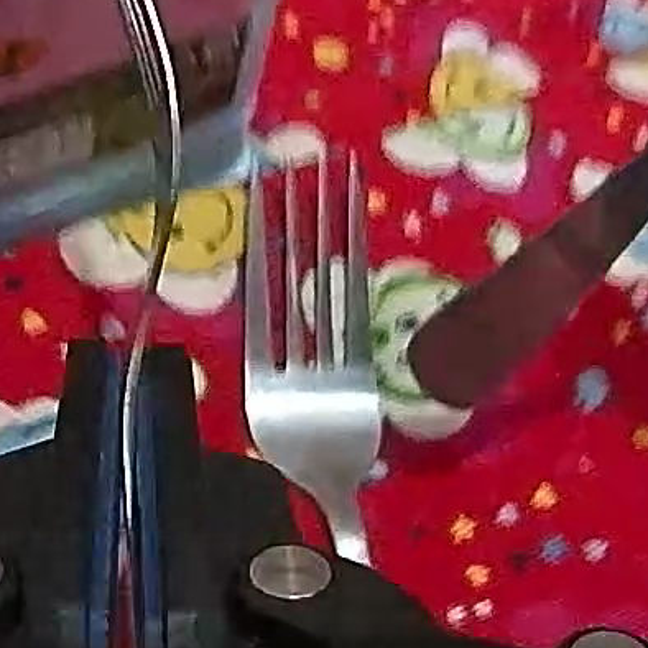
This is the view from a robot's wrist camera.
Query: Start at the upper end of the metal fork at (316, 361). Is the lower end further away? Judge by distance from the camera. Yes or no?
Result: no
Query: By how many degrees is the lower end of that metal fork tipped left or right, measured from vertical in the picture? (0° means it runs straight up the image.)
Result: 3° right
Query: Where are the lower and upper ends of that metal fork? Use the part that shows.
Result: (325, 565) and (302, 157)
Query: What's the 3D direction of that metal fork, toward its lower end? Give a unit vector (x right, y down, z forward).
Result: [0.07, 0.93, -0.36]
